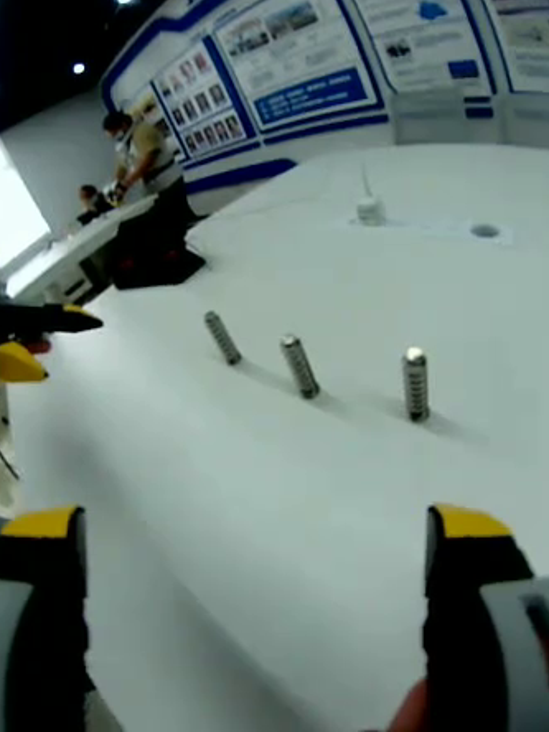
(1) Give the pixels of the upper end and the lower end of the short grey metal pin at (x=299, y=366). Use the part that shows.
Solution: (x=287, y=334) and (x=312, y=398)
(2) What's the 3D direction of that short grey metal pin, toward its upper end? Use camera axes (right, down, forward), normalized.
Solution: [-0.33, -0.71, -0.62]
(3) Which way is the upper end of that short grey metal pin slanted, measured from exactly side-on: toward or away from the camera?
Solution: Toward the camera
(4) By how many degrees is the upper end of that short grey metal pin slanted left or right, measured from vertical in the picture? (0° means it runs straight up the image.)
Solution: Left by 21 deg
